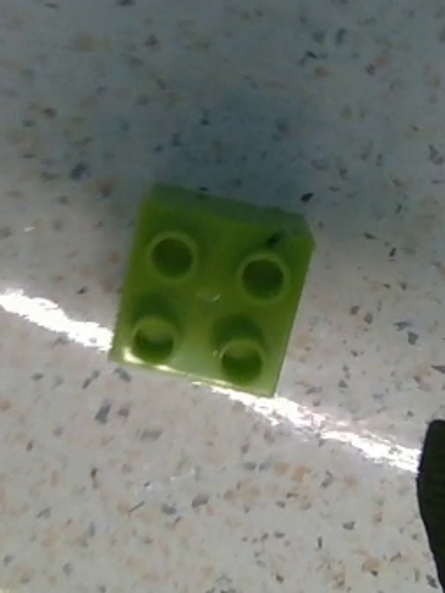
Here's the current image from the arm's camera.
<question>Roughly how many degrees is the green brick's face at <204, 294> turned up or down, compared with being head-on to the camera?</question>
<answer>Down by 16 degrees</answer>
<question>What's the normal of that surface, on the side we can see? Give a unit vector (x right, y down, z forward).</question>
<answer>x=0.02, y=0.28, z=-0.96</answer>
